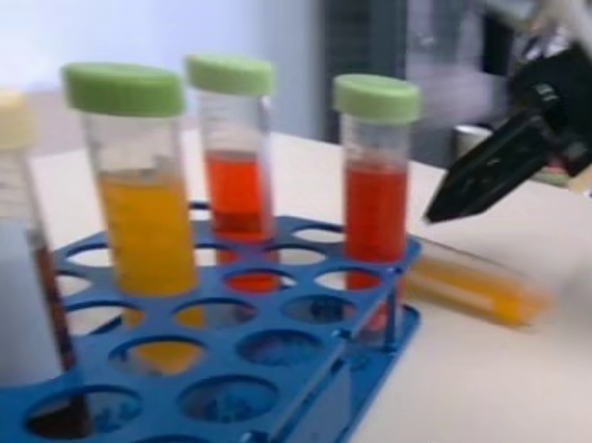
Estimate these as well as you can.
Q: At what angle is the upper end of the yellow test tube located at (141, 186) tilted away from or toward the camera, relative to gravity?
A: 0 degrees
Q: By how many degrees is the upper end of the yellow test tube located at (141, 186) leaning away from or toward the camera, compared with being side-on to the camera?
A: 16 degrees toward
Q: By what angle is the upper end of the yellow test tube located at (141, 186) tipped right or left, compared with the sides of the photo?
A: 9 degrees left
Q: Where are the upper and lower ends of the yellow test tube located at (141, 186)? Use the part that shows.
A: (122, 63) and (158, 296)
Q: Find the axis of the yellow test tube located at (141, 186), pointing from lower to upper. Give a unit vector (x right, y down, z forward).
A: (0.00, -0.95, -0.31)
